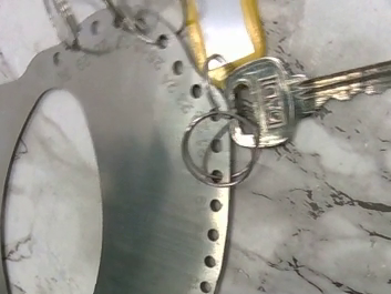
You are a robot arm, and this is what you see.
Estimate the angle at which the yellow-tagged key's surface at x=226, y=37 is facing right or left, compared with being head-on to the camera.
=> 24° left
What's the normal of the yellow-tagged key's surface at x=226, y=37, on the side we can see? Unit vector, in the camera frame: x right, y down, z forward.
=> [-0.45, 0.00, -0.89]
